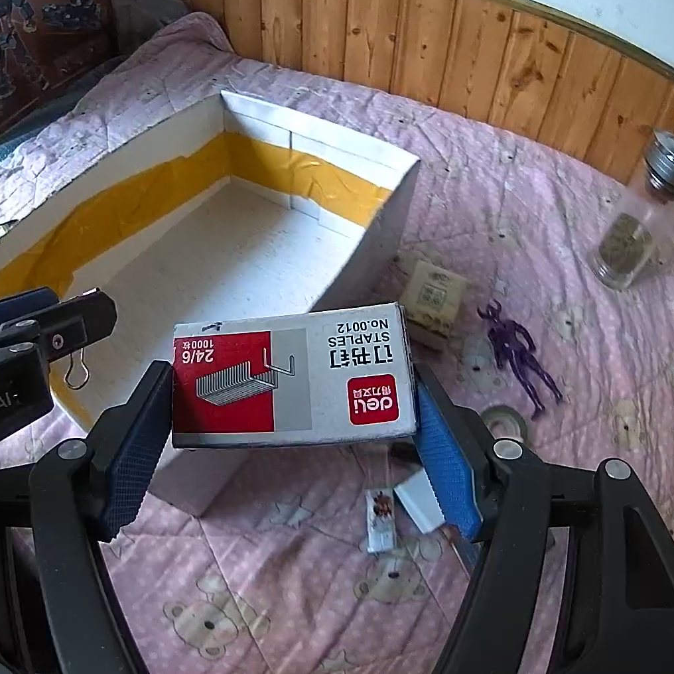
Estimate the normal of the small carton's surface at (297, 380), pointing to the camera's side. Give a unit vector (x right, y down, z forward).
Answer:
[-0.02, -0.30, -0.95]
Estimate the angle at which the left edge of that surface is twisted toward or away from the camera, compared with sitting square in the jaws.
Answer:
away by 7 degrees
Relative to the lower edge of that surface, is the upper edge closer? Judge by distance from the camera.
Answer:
no
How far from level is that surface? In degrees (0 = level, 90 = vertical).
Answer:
15 degrees
